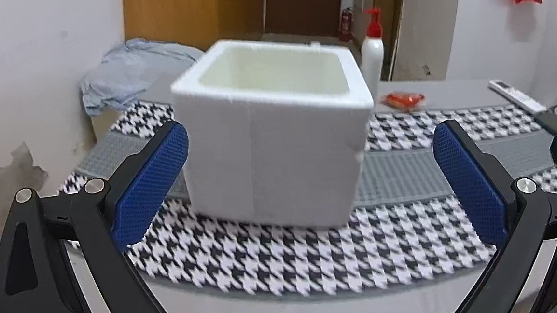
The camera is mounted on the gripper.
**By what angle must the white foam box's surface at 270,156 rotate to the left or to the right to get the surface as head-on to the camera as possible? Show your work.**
Normal (right, down, forward): x=-0.08, y=0.60, z=-0.79
Result: Turn it 7° right

